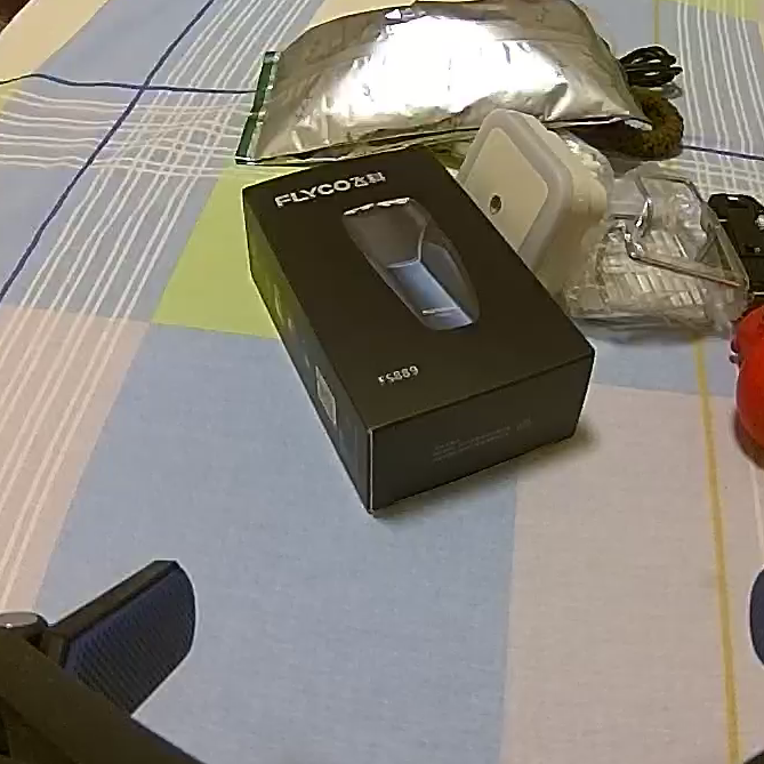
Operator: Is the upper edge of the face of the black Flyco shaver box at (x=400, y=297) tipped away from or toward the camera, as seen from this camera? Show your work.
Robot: Normal (right, down, forward): (0.01, -0.64, -0.77)
Result: away
